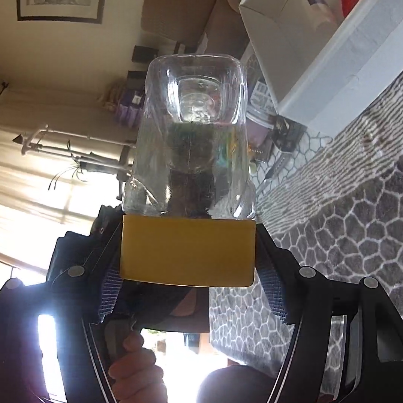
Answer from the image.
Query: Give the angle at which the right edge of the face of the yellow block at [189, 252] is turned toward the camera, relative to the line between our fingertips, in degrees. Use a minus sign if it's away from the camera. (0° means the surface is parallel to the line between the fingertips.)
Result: 5
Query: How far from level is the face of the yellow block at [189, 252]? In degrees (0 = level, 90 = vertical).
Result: 69°
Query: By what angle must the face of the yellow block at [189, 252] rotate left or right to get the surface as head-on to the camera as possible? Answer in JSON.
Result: {"turn": "right", "degrees": 5}
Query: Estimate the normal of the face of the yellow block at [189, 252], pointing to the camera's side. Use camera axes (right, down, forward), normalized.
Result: (-0.04, -0.14, -0.99)
